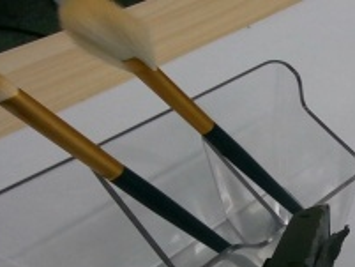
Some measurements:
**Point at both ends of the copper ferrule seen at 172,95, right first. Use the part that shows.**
209,129 and 130,57

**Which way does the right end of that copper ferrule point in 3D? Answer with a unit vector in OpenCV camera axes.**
(0.66, 0.57, 0.49)

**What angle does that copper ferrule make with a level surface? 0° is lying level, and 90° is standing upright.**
59°

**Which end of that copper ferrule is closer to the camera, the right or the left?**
the left end

